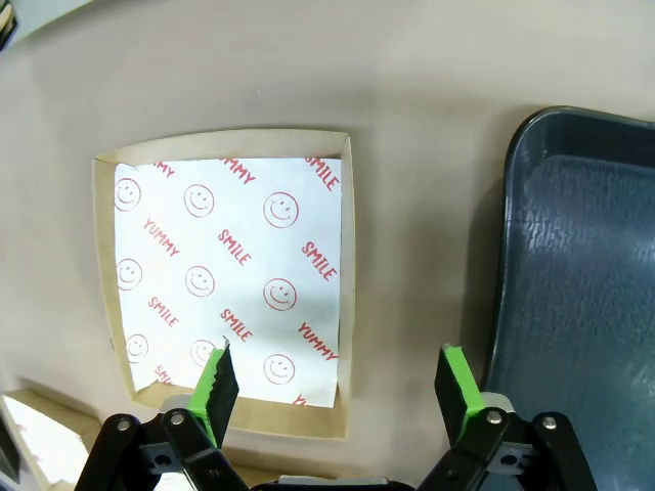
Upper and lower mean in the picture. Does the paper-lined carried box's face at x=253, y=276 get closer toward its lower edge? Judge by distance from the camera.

No

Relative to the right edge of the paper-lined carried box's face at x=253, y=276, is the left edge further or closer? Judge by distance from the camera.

Further

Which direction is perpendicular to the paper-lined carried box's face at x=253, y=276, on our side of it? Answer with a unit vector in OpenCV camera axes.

x=-0.15, y=0.20, z=-0.97

